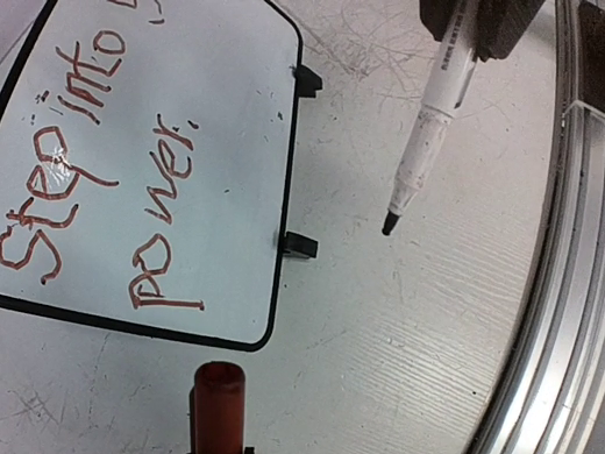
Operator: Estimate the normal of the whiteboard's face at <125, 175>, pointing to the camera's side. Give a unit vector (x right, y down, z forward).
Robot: (0.81, -0.12, -0.57)
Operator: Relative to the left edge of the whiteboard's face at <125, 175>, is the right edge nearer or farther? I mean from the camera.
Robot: farther
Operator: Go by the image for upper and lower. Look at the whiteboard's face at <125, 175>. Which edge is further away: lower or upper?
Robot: the upper edge
